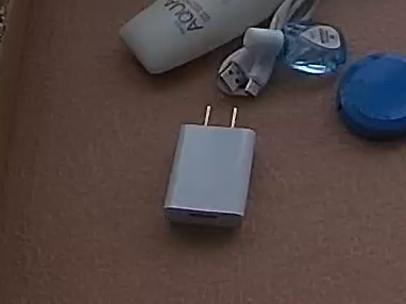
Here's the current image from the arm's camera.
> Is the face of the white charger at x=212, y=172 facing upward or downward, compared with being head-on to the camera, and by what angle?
22° up
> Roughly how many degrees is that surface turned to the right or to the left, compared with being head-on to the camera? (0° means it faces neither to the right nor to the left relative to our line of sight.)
1° right
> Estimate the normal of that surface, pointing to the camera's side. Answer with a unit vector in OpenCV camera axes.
[0.00, -0.41, -0.91]
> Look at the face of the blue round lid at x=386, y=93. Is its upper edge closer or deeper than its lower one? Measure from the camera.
Deeper
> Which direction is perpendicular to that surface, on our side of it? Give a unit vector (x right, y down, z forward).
[-0.04, -0.43, -0.90]
